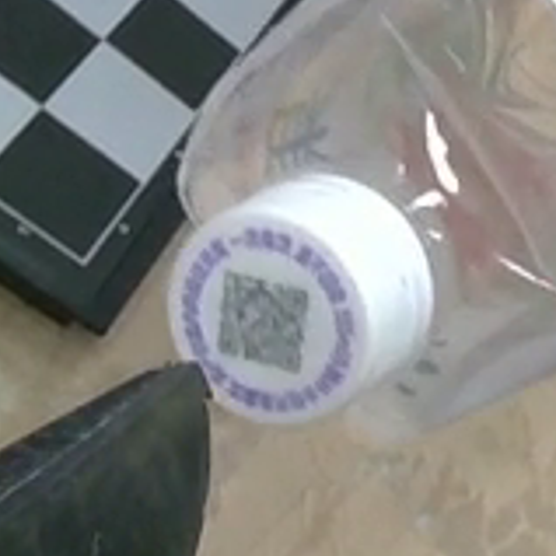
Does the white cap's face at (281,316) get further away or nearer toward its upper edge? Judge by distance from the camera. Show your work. Normal (right, down, forward): [-0.45, 0.22, -0.87]
Result: Nearer.
